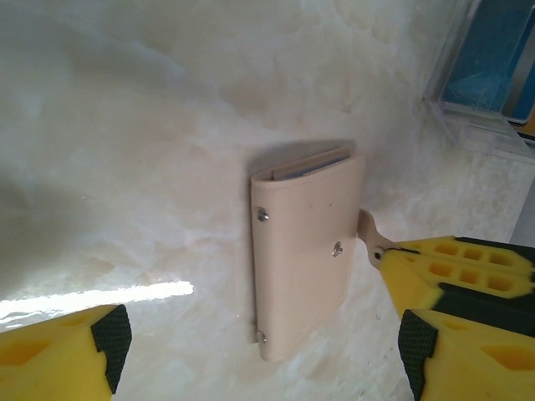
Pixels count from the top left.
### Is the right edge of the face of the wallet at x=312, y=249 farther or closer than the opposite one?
Farther.

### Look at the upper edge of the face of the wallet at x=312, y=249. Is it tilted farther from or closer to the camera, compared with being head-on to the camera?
Closer.

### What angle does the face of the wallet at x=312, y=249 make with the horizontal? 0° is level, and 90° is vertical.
5°.

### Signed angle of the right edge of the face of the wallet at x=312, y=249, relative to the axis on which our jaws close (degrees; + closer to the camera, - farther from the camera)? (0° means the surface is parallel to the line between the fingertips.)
-45

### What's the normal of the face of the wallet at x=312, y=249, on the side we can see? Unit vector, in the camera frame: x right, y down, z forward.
(0.71, 0.31, -0.64)

